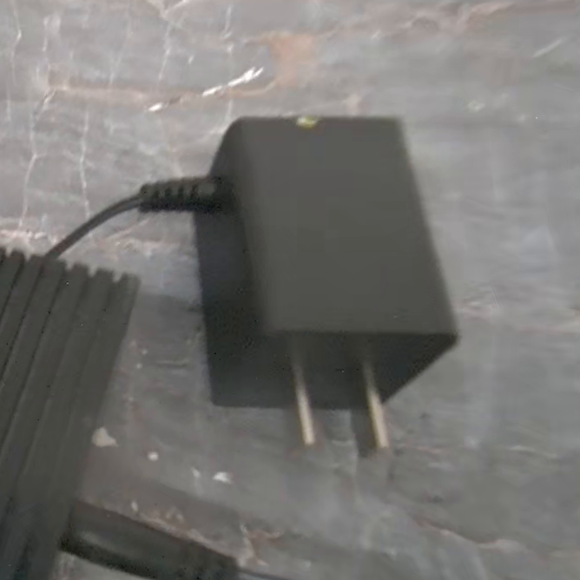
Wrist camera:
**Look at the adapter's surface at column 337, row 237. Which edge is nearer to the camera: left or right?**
left

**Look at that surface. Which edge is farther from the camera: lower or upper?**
upper

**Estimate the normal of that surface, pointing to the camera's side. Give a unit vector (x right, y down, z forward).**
[0.38, -0.58, -0.72]

